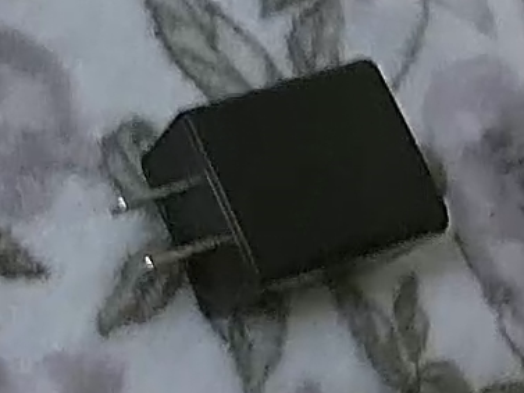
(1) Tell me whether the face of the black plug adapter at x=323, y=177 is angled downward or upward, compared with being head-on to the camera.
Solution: up
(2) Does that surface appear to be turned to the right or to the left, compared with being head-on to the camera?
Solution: right
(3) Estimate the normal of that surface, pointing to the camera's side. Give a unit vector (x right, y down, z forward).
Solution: (0.41, -0.36, -0.84)
